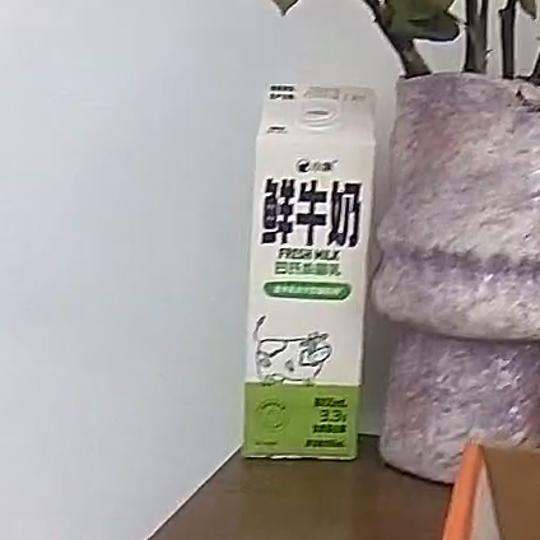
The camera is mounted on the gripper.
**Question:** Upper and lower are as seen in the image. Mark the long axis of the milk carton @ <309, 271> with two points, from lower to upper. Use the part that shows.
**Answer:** <298, 457> and <324, 85>

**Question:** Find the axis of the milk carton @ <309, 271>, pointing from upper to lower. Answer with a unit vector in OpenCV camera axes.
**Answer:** (-0.05, 0.99, 0.10)

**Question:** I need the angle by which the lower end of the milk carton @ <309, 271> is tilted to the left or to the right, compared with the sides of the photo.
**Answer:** 4° left

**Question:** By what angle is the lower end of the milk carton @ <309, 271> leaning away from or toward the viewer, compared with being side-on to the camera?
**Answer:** 6° away

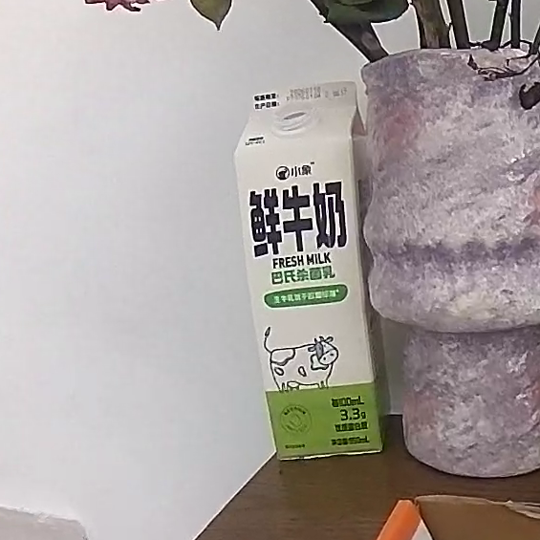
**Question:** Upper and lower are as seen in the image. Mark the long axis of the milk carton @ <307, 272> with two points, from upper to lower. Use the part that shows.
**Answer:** <295, 87> and <330, 458>

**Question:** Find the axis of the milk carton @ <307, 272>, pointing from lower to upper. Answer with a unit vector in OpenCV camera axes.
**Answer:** (-0.13, -0.98, -0.15)

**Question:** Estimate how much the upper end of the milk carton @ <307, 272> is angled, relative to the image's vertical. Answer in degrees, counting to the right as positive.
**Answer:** -5

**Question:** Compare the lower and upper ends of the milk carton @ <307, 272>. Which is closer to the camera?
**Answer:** upper

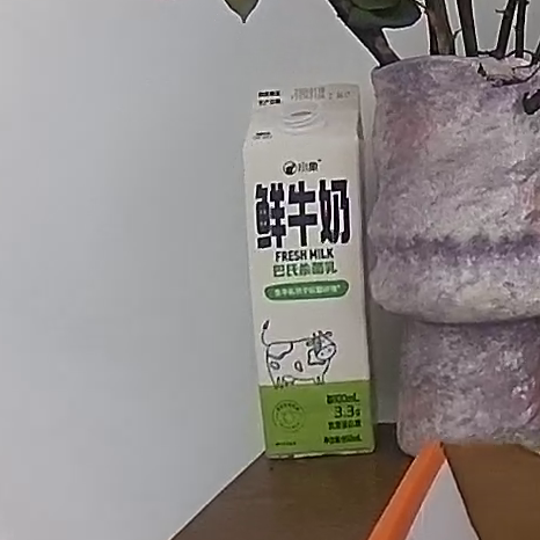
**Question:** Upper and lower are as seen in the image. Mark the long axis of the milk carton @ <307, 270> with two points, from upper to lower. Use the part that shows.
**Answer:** <304, 84> and <318, 456>

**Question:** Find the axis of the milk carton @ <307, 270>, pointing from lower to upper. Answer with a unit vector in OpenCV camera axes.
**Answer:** (-0.06, -0.99, -0.11)

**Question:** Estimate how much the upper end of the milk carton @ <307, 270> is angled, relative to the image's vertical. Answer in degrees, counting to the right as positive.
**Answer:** -2

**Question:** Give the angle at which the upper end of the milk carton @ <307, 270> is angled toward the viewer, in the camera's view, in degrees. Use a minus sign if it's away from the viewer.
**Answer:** 7

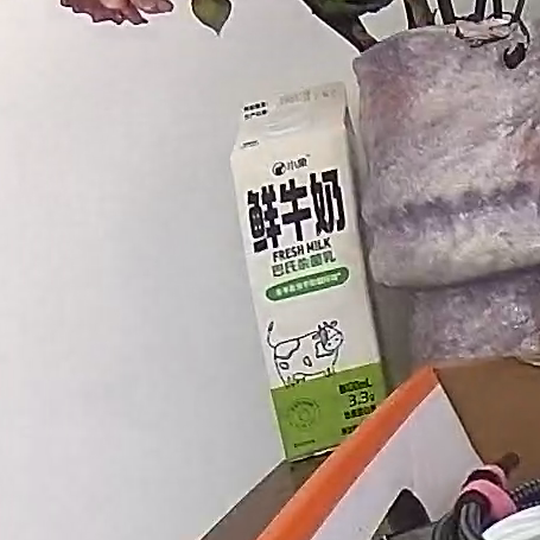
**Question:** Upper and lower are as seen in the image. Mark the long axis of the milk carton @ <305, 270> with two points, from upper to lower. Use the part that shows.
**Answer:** <285, 92> and <338, 448>

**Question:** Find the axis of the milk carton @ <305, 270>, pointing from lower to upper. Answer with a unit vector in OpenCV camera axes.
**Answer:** (-0.21, -0.98, 0.00)

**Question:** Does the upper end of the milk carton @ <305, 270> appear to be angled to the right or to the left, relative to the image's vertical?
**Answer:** left

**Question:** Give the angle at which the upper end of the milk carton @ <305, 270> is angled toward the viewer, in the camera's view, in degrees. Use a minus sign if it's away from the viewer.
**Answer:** 1

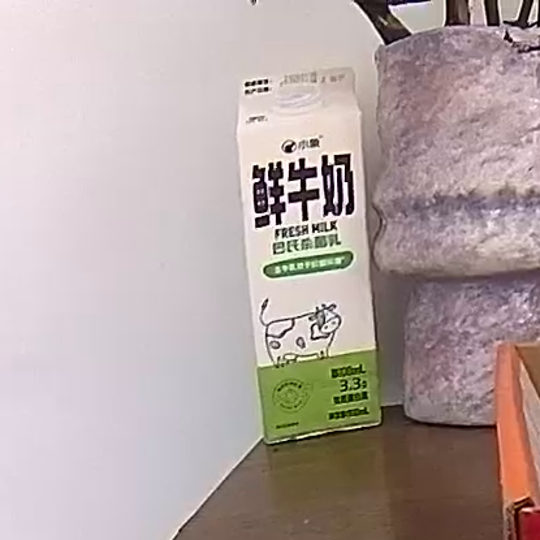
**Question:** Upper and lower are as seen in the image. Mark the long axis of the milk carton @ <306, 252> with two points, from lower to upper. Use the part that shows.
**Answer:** <331, 434> and <289, 73>

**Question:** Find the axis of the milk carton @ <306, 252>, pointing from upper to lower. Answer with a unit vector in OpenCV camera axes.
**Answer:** (0.17, 0.99, 0.03)

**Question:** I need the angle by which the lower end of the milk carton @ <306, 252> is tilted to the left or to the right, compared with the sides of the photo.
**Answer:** 7° right

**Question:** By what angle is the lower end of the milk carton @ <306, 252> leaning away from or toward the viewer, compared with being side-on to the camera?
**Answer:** 1° away

